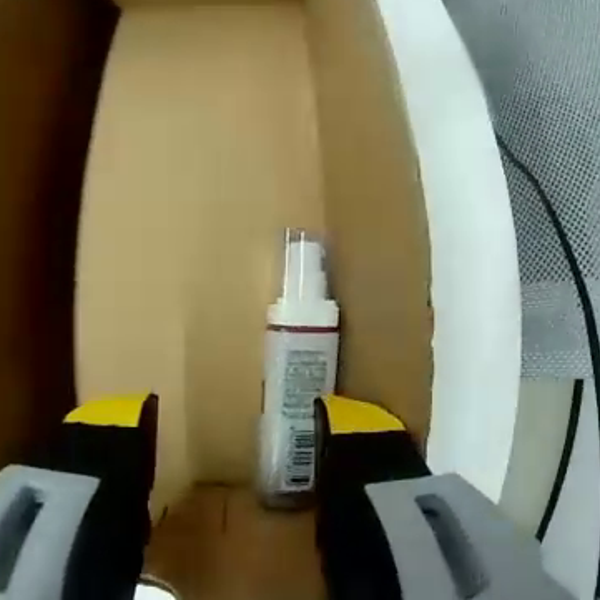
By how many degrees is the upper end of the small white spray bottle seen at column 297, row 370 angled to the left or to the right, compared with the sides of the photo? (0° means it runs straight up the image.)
to the right by 7°
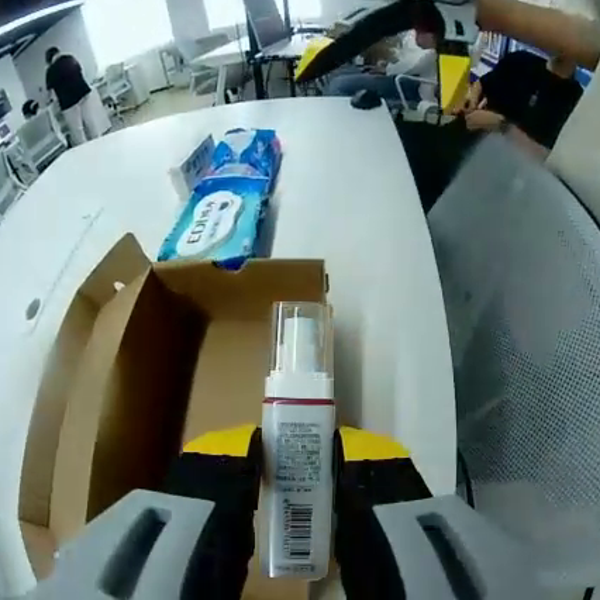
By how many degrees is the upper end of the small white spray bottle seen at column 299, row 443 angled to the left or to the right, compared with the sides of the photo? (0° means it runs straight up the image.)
to the right by 1°
